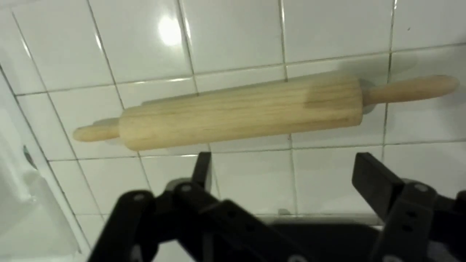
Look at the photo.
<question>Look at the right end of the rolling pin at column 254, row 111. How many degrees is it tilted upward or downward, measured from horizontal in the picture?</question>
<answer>Upward by 8°</answer>
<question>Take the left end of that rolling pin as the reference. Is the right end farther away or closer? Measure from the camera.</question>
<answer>Closer</answer>
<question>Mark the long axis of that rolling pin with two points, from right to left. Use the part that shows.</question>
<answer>column 459, row 84 and column 73, row 136</answer>
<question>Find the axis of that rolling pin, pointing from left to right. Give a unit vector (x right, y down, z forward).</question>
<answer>[0.97, -0.12, -0.20]</answer>
